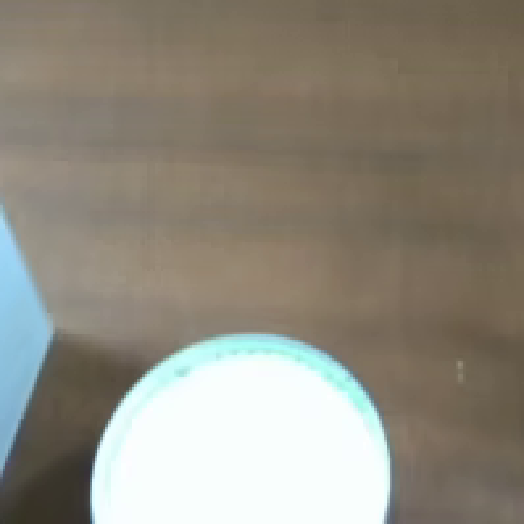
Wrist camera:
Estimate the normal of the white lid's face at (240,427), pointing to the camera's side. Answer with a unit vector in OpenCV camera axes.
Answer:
(-0.11, -0.60, -0.80)
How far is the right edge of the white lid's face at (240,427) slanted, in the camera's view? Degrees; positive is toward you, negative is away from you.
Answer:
8
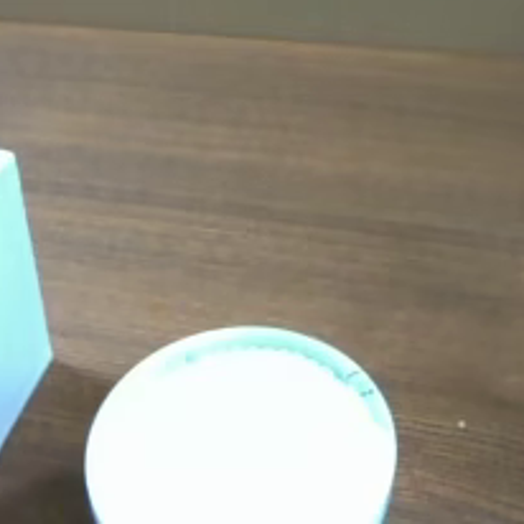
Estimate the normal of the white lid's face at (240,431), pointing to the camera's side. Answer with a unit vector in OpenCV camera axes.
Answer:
(-0.02, -0.75, -0.66)
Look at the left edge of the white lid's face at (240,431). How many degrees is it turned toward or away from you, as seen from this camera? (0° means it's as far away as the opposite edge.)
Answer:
away by 3°
